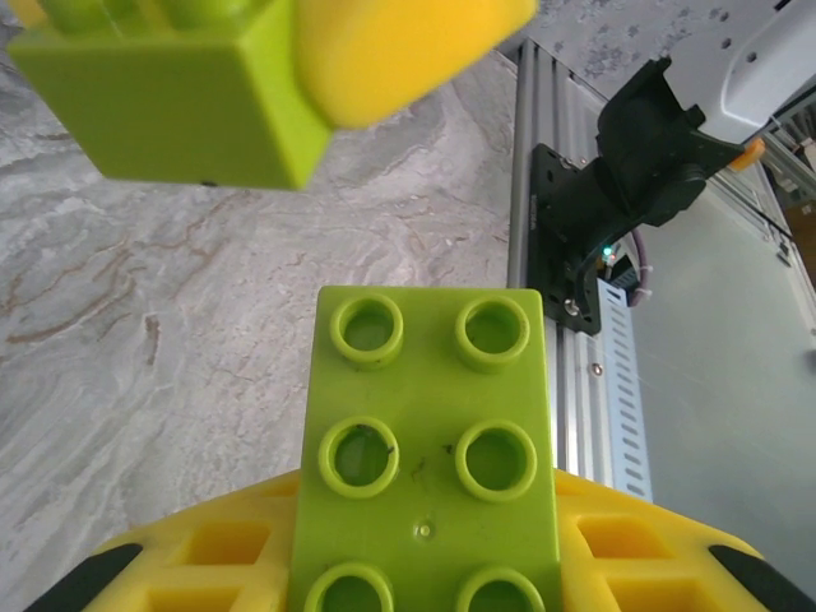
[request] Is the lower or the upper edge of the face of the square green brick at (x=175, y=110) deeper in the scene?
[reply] the lower edge
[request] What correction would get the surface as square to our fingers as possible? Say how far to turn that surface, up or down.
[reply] turn it 30 degrees up
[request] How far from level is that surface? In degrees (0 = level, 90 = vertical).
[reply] 85 degrees
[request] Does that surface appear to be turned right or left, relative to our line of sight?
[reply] left
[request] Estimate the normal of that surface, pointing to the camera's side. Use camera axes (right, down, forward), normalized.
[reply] x=-0.25, y=0.81, z=-0.54
